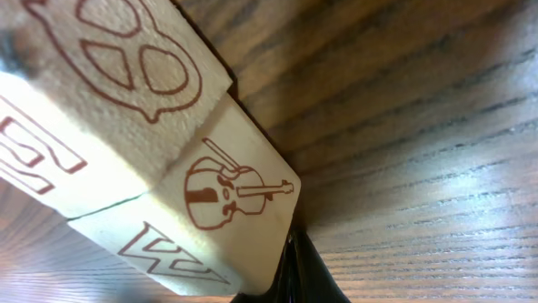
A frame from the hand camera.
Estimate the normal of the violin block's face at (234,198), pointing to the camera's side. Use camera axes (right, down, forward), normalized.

[0.72, -0.25, -0.64]

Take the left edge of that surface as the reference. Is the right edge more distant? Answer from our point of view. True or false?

true

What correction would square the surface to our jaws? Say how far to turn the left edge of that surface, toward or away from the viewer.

turn it 50° away from the viewer

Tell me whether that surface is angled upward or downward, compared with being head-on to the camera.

up

